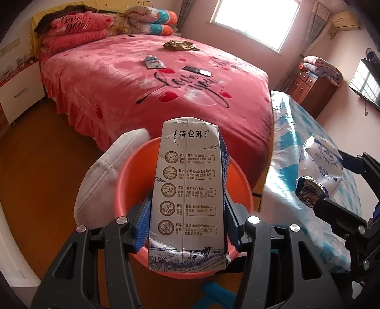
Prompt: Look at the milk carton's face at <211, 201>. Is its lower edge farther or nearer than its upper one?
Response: nearer

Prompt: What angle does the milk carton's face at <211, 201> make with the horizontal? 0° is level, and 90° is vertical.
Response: 17°

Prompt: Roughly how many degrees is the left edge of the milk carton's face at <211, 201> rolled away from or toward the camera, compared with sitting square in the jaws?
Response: away from the camera by 2°

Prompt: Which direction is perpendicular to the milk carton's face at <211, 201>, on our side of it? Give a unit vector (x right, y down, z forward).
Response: [-0.01, -0.51, -0.86]

